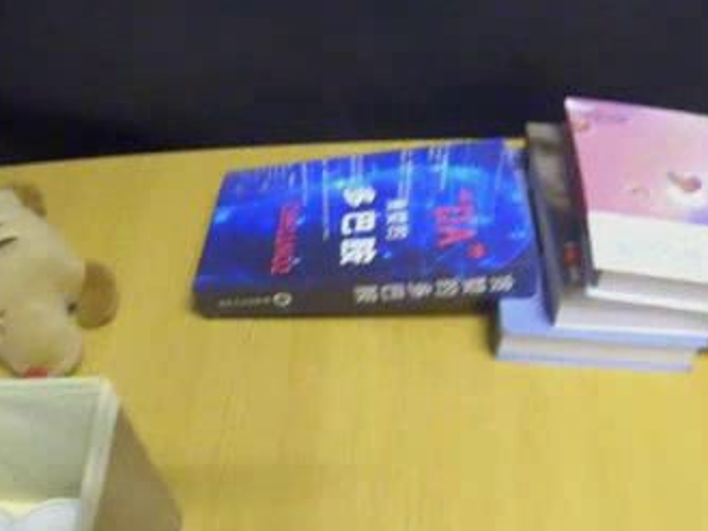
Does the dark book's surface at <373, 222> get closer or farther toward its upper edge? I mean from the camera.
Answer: farther
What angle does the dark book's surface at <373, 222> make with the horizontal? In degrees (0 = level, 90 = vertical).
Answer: 7 deg
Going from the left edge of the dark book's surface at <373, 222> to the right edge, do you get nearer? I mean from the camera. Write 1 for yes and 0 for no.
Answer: 1
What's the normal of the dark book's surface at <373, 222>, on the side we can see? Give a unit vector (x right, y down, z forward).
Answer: (-0.18, -0.72, -0.67)
